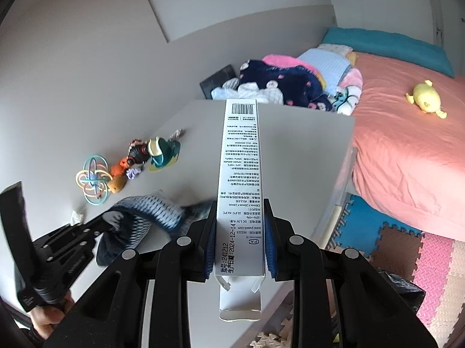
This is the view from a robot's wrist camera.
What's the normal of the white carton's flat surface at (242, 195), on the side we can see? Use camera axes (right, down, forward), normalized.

x=-0.03, y=-0.48, z=-0.88

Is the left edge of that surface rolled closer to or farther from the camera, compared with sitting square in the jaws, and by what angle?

0 degrees

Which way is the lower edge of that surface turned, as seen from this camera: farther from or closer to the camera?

closer to the camera

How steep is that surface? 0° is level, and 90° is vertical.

21 degrees

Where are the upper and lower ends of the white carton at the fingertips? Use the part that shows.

(239, 99) and (241, 321)

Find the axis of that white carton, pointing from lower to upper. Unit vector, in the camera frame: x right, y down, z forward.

x=0.01, y=-0.89, z=0.45

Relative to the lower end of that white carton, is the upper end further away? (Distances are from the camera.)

yes

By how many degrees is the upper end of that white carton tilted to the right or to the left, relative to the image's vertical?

to the left by 1 degree

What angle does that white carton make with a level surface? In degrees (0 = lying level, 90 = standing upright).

14 degrees

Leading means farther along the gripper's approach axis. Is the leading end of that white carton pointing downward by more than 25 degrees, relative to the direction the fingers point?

no

